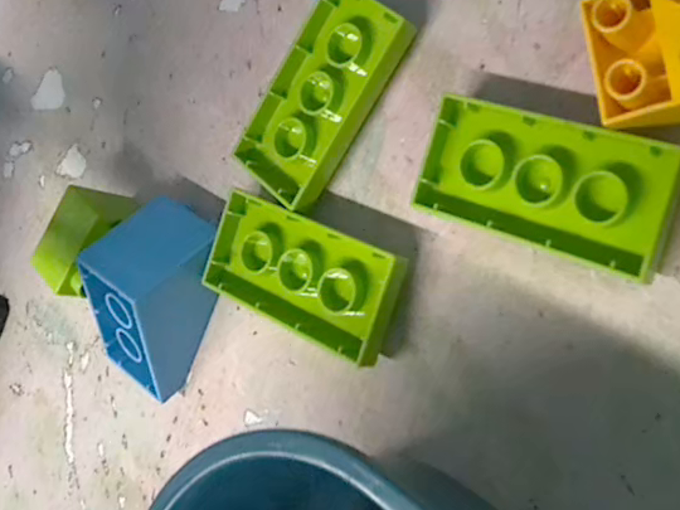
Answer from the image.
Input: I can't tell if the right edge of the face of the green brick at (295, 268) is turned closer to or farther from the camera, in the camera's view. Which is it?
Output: closer to the camera
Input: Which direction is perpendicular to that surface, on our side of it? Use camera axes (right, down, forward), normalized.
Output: (-0.49, -0.05, -0.87)
